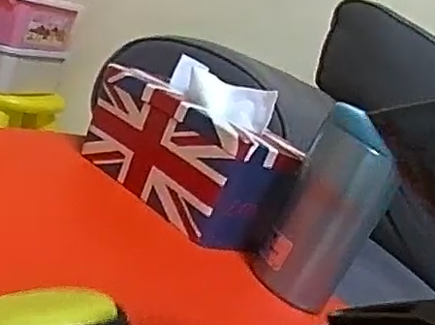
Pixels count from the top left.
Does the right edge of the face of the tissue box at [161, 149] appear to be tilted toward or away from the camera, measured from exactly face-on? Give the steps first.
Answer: Normal (right, down, forward): (-0.64, -0.11, -0.76)
Result: toward
